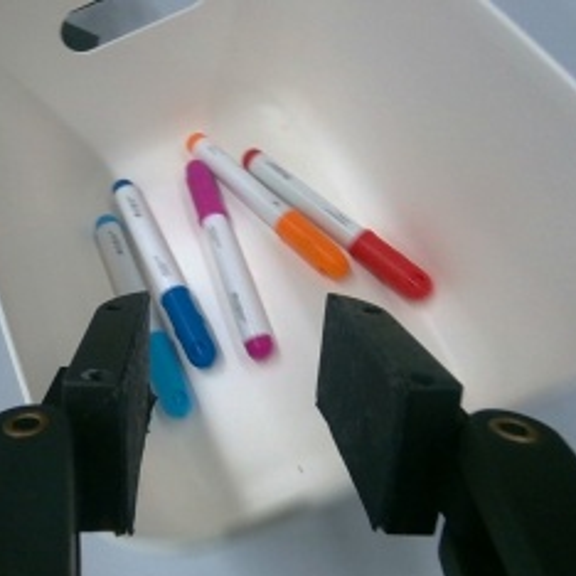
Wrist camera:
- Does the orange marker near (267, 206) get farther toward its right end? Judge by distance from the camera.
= Nope
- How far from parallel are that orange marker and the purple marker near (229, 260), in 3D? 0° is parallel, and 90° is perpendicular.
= 22°
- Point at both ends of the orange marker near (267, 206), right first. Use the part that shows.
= (345, 274) and (189, 138)
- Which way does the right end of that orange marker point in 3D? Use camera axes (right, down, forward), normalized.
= (0.68, 0.66, -0.34)
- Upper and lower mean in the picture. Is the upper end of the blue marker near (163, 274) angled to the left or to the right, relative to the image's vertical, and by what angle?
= 25° left
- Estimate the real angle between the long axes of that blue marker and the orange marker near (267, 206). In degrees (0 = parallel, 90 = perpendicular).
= 15°
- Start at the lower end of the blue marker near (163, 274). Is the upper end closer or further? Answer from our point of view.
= Further
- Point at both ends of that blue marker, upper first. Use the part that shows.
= (119, 180) and (207, 366)
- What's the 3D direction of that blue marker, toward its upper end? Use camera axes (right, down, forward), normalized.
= (-0.47, -0.80, 0.38)
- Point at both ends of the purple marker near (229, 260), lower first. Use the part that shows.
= (265, 357) and (193, 161)
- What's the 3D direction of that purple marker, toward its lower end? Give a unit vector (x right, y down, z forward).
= (0.35, 0.86, -0.37)
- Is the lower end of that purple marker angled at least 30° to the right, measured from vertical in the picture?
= Nope
